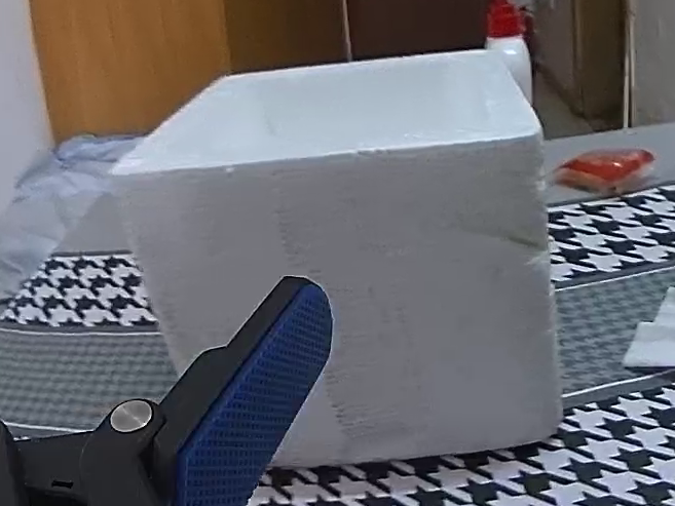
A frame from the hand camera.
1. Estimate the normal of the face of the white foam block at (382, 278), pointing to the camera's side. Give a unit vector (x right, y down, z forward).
[-0.10, 0.48, -0.87]
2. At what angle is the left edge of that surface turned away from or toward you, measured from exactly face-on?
2° away.
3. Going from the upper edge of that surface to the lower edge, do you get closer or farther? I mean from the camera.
Farther.
